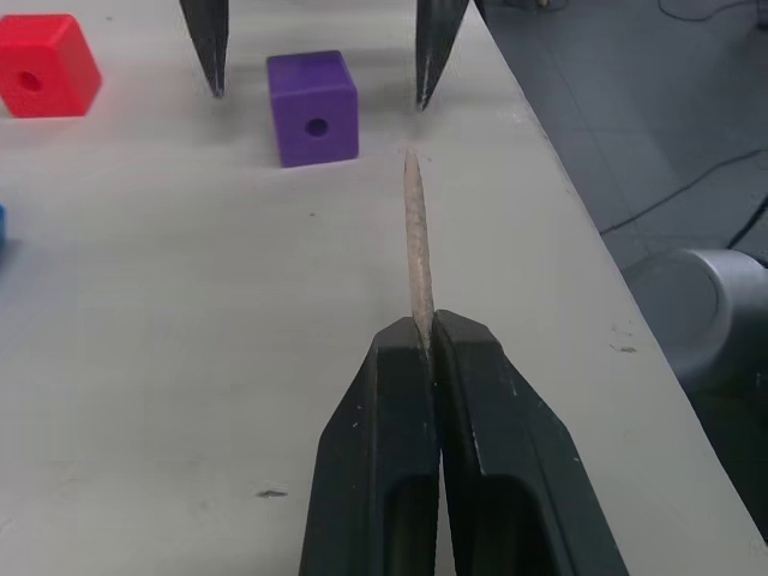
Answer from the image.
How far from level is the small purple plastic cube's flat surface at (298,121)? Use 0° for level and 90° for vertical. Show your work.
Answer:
Normal (right, down, forward): (0.19, 0.70, -0.69)
Up: (0.02, -0.63, -0.78)
Result: 85°
